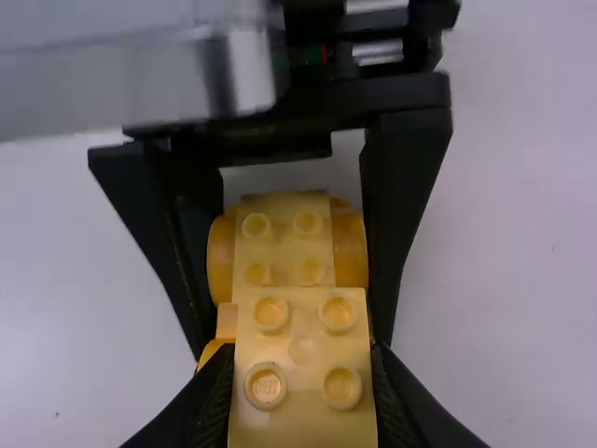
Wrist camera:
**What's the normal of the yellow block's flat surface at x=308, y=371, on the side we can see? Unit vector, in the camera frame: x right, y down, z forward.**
(-0.01, -0.45, -0.89)

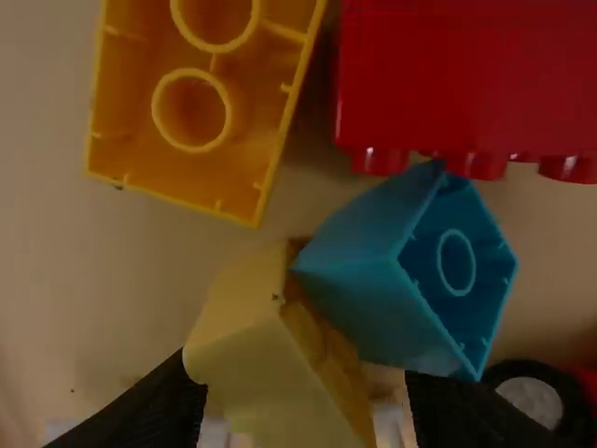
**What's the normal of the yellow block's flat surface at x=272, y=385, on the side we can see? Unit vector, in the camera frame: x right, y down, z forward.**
(-0.14, 0.37, -0.92)

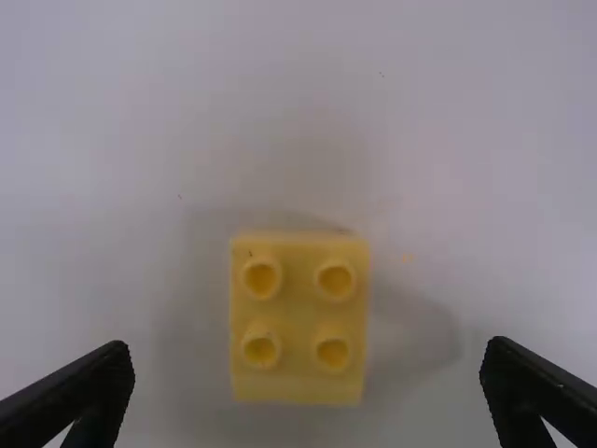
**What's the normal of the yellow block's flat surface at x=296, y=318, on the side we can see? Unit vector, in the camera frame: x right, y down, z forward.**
(-0.05, 0.11, -0.99)

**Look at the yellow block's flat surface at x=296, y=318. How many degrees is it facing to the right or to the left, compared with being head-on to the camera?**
3° to the left

